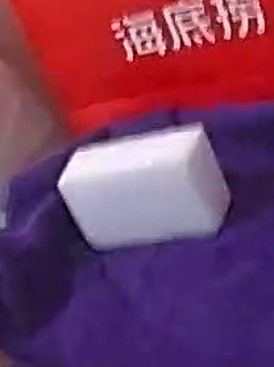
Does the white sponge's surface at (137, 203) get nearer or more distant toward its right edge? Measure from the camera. Nearer
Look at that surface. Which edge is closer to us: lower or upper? The upper edge
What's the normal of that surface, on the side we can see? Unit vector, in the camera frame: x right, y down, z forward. (-0.32, 0.58, -0.75)
